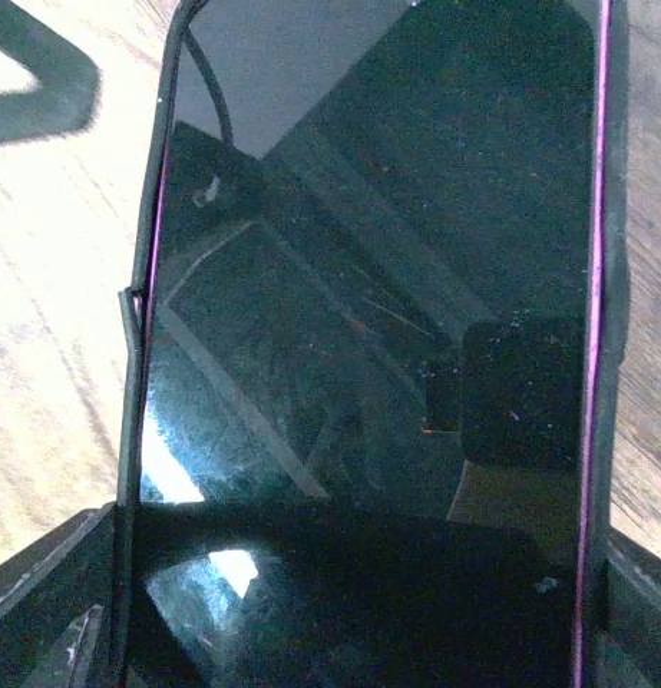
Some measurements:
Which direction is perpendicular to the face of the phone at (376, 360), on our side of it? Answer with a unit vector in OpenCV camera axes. x=-0.25, y=-0.09, z=-0.96
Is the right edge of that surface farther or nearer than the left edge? Nearer
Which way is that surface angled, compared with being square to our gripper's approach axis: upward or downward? Up
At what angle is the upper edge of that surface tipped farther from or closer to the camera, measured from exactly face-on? 3° farther
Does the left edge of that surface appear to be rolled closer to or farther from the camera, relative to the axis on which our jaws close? Farther
